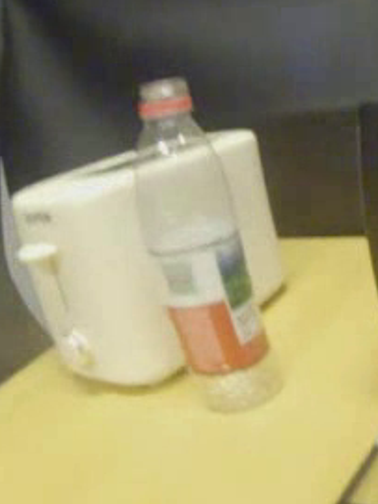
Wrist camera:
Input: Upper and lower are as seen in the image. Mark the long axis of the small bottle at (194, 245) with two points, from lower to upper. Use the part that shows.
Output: (251, 406) and (163, 79)
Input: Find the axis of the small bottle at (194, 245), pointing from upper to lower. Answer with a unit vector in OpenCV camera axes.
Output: (0.25, 0.95, 0.20)
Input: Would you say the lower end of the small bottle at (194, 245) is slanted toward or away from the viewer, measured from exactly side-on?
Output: Away
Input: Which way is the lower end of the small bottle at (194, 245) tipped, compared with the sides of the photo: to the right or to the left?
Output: Right
